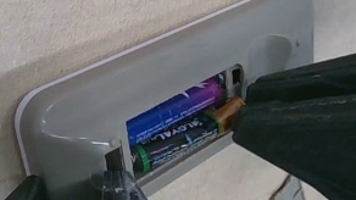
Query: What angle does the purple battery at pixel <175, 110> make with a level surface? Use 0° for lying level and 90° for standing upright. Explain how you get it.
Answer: Ends: right <225, 83>; left <125, 136>
Axis, left to right (right, down, forward): (0.70, -0.36, 0.61)
Up: (0.72, 0.23, -0.66)
Result: 1 degree
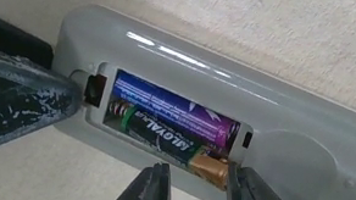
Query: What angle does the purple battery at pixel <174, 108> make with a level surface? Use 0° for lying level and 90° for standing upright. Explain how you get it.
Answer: Ends: left <114, 79>; right <234, 137>
Axis, right to left (right, down, forward): (-0.87, -0.42, 0.25)
Up: (-0.36, 0.25, -0.90)
Result: 1 degree
